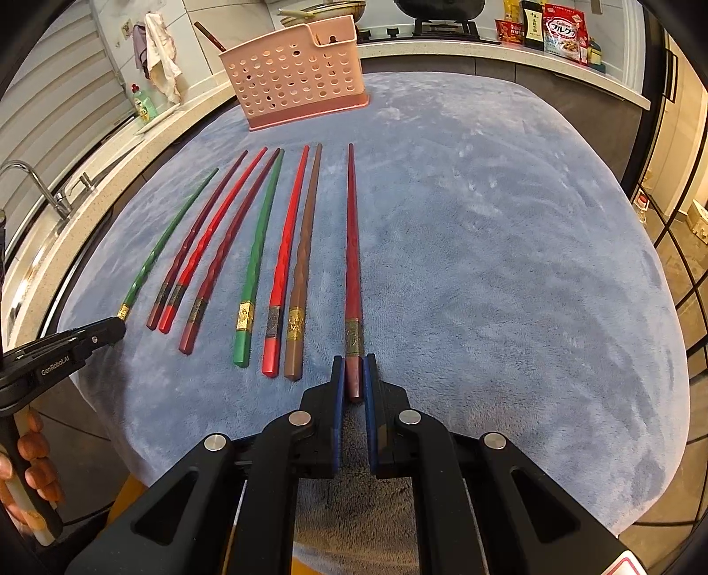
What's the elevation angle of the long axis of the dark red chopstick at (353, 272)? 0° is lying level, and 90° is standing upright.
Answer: 1°
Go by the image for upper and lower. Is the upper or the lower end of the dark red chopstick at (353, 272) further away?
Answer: Upper
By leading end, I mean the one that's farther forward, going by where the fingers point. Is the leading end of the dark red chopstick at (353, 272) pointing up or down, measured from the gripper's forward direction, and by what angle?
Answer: Up by 42°
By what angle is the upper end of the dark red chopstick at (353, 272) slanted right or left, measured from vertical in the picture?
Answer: Left by 1°
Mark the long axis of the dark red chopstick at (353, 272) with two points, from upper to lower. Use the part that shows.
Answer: (351, 144) and (355, 401)
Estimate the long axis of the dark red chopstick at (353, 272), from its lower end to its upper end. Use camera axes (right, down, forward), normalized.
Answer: [-0.01, -0.81, 0.58]
